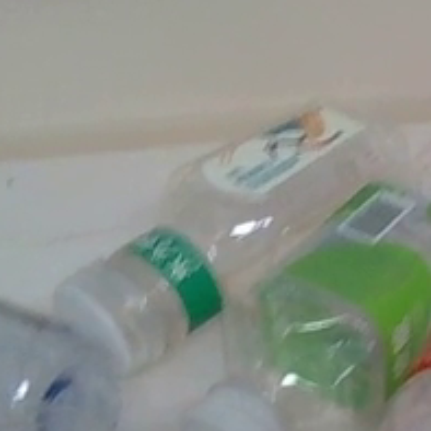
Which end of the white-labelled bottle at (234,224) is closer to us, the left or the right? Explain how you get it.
Ends: left (89,346); right (377,105)
Axis, right to left (right, down, forward): [-0.69, 0.58, -0.43]
Result: The left end

